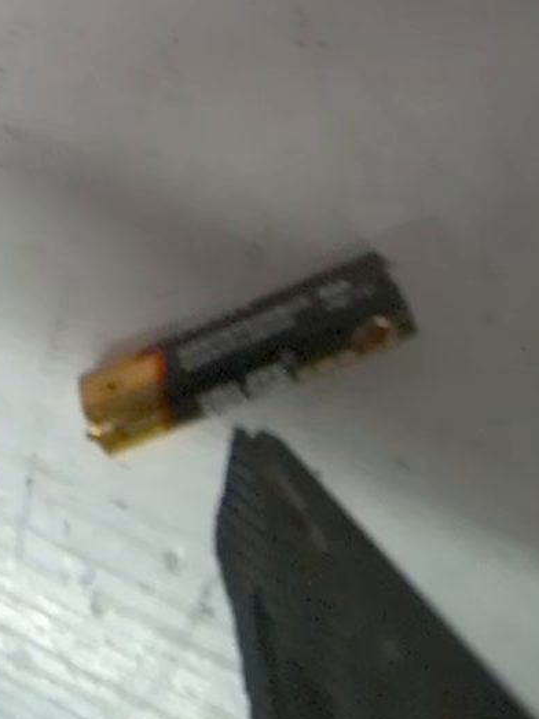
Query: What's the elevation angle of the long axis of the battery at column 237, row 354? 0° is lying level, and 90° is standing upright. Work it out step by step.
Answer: Ends: right column 399, row 287; left column 83, row 418
Axis, left to right (right, down, forward): [0.91, -0.40, -0.11]
Up: [0.00, 0.28, -0.96]
Result: 0 deg
